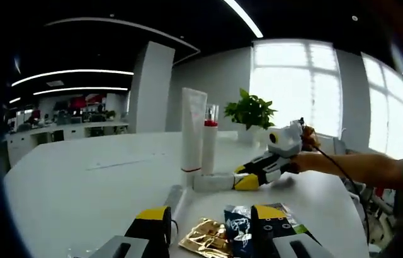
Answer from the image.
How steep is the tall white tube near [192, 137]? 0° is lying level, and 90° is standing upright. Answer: 88°
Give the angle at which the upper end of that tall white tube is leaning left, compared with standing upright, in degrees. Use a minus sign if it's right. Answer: 2
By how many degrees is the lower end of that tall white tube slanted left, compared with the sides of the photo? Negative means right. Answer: 3
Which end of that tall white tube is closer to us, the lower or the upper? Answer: the upper end
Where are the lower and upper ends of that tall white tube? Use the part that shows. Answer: [190, 186] and [195, 88]
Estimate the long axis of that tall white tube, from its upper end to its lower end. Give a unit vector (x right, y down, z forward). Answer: x=-0.06, y=0.99, z=0.08
